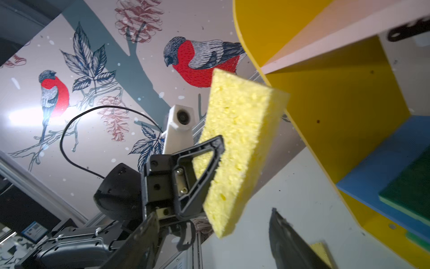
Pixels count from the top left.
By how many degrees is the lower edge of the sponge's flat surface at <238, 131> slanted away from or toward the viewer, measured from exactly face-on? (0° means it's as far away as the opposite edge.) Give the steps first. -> Normal (right, down, forward): (-0.87, 0.01, -0.50)
Result: 0°.
